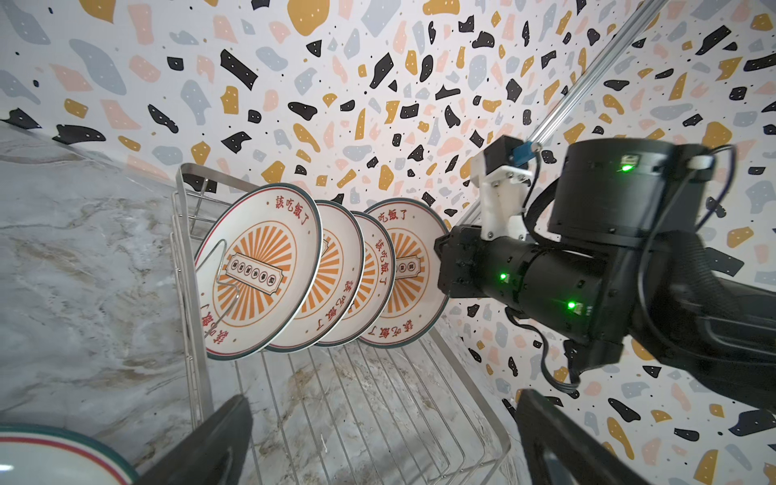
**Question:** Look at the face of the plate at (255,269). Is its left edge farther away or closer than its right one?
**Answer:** farther away

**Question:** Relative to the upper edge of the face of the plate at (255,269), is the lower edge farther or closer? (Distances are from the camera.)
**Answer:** closer

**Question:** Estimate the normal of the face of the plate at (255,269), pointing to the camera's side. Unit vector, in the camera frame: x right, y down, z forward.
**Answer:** [-0.36, -0.43, -0.83]

